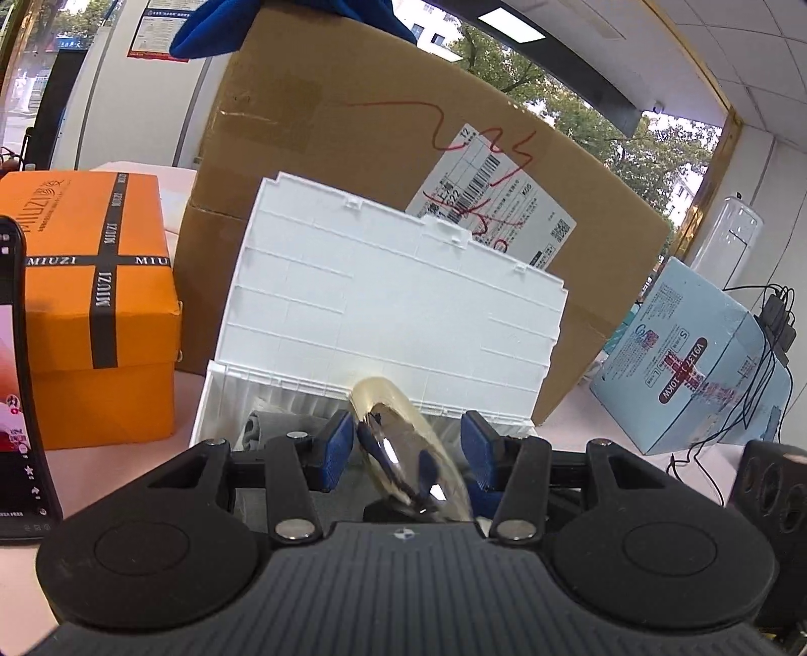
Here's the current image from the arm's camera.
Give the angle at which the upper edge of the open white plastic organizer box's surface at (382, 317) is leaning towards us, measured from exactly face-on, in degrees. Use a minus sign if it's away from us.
9

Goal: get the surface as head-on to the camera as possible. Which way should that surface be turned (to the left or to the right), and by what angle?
turn it 19° to the left

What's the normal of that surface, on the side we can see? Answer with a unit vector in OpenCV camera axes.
x=0.37, y=0.18, z=-0.91

